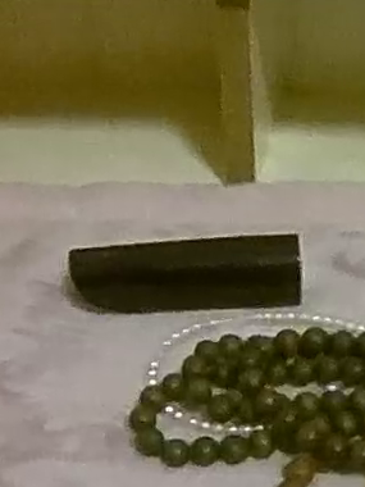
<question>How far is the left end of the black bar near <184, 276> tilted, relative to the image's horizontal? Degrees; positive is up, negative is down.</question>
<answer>-3</answer>
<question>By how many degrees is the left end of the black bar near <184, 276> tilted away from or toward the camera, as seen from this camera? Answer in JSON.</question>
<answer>{"direction": "away", "degrees": 5}</answer>
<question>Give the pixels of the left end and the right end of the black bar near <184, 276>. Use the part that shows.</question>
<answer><67, 283> and <302, 269></answer>
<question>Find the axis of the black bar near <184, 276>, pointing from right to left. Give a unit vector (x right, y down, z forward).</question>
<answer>(-0.99, 0.06, 0.09)</answer>
